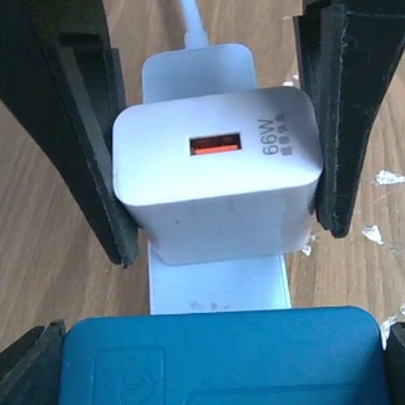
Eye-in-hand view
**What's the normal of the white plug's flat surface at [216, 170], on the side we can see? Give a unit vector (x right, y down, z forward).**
(-0.11, -0.43, -0.90)

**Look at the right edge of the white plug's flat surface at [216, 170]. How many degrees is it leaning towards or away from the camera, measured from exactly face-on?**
Towards by 6°.

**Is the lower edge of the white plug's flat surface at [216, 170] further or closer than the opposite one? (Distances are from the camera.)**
Closer.

